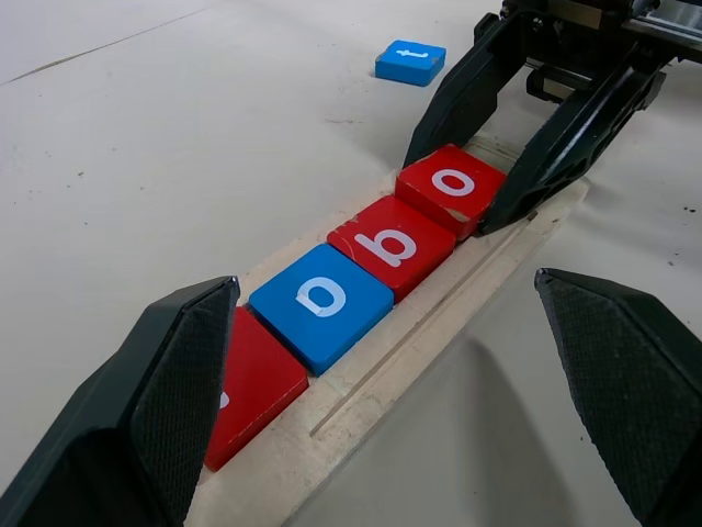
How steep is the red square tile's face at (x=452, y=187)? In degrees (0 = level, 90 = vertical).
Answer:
3°.
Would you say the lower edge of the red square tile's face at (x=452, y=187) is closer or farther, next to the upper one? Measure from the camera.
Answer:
Closer.
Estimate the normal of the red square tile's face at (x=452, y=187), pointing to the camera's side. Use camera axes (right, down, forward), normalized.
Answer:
(0.02, -0.64, -0.77)
